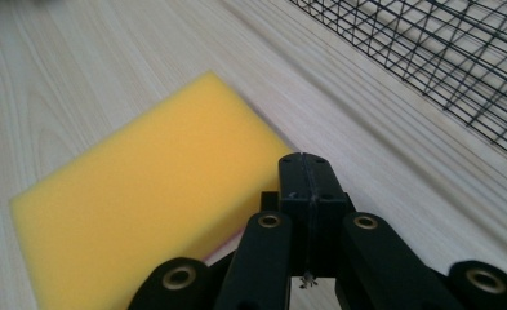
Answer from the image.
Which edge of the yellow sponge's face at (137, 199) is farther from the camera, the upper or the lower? upper
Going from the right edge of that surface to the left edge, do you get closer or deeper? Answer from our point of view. deeper
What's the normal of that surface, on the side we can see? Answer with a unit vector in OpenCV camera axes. [-0.19, -0.46, -0.87]
